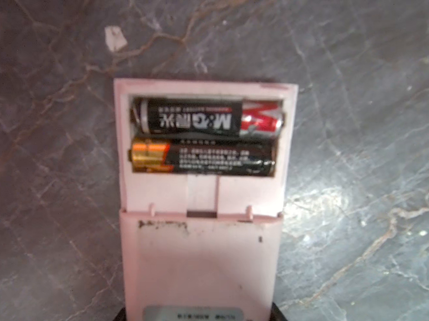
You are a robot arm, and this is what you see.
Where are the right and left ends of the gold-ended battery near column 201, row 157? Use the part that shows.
column 275, row 159 and column 128, row 155
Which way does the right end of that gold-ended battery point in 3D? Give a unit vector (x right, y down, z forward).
(1.00, 0.03, 0.06)
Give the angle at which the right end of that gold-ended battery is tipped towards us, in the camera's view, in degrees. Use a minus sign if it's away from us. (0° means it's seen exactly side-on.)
0
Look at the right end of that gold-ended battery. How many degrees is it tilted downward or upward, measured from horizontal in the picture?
1° down
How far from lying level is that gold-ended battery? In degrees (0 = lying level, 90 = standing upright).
0°
